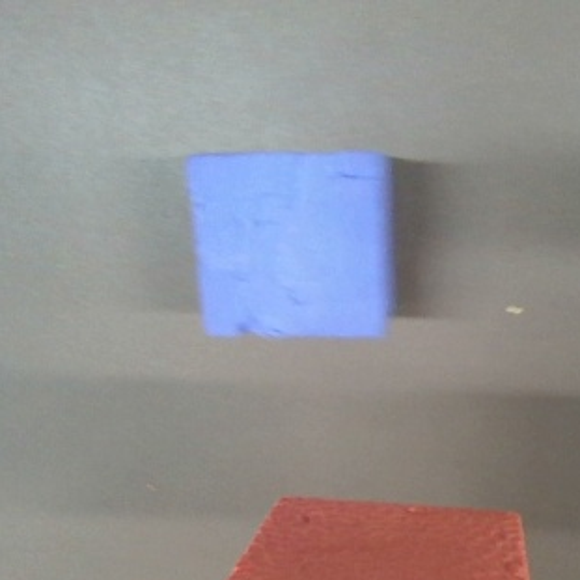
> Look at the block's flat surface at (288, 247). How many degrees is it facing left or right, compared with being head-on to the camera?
left by 8 deg
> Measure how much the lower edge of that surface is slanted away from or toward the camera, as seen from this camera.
away by 7 deg
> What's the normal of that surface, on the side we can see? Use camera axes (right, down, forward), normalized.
x=-0.14, y=0.18, z=-0.97
